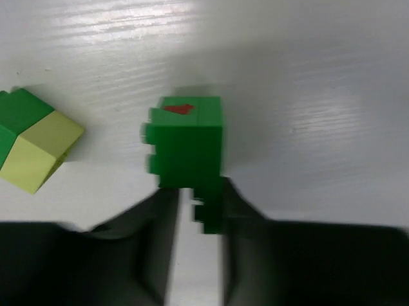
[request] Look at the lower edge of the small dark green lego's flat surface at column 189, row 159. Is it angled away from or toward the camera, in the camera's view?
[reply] Away from the camera.
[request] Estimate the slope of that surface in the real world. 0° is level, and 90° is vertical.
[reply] 3 deg.
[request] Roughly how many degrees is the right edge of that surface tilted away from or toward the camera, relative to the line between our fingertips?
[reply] 2 deg toward the camera.
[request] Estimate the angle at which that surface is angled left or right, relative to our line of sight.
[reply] 7 deg left.
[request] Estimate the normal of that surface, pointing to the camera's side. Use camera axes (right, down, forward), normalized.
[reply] [-0.06, 0.48, -0.87]
